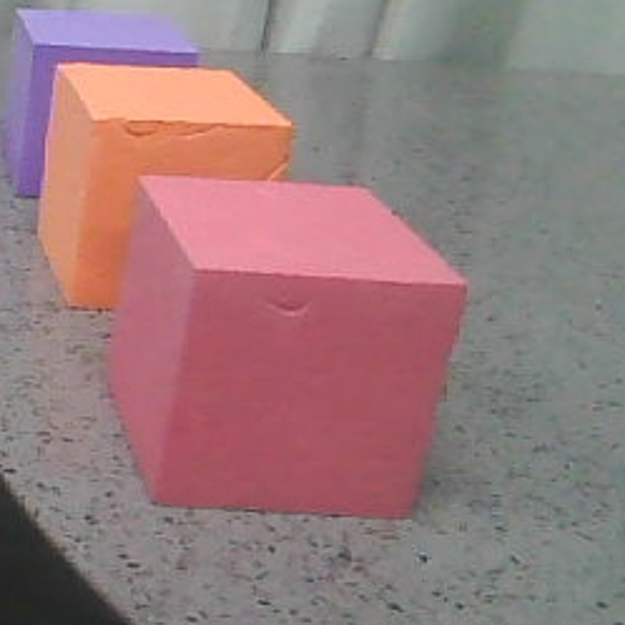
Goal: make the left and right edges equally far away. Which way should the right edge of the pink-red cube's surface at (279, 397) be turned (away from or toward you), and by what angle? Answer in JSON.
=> {"turn": "toward", "degrees": 18}
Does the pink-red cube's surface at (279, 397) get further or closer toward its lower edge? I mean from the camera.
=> Further.
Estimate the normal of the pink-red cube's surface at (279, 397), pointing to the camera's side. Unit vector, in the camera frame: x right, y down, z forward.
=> (0.29, 0.43, -0.85)
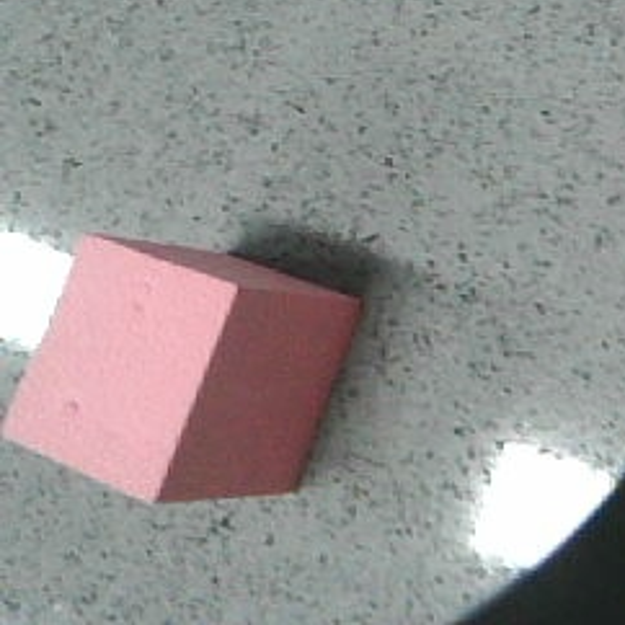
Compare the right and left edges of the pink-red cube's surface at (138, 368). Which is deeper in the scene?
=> Left.
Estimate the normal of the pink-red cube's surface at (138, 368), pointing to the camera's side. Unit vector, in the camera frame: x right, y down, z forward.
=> (-0.64, -0.09, -0.76)
